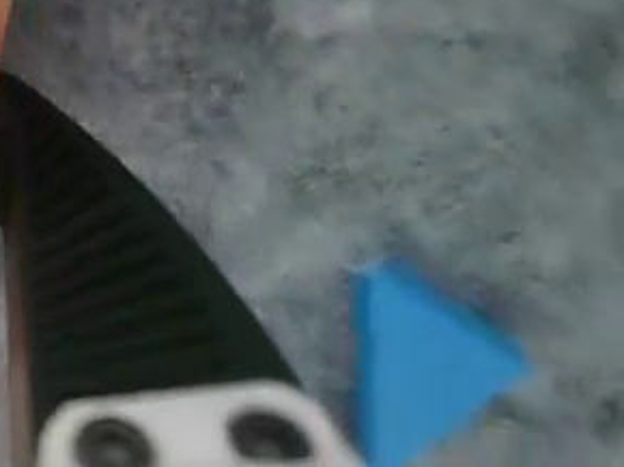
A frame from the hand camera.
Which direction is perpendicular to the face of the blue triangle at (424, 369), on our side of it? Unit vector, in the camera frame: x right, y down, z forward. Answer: (0.25, 0.62, -0.75)
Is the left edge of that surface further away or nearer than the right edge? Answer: Nearer
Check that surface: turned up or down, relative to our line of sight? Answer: Down
